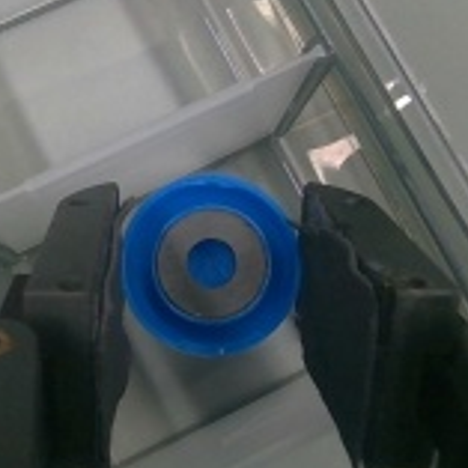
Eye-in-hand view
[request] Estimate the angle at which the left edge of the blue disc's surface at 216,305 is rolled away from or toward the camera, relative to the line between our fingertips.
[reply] 3 degrees away
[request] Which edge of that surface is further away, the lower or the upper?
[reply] lower
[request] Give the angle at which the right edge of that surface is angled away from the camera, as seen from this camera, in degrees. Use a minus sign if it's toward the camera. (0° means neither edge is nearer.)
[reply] 3
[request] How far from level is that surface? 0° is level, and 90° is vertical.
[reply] 15 degrees
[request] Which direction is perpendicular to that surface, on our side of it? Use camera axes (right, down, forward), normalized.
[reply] x=0.07, y=0.11, z=-0.99
